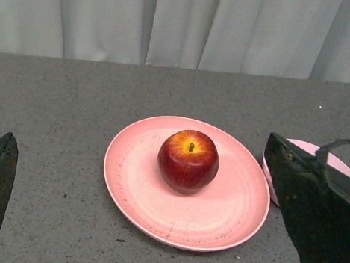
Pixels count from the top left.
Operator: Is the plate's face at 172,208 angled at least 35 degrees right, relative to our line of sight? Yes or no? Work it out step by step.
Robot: Normal (right, down, forward): (0.18, -0.72, -0.67)
Result: no
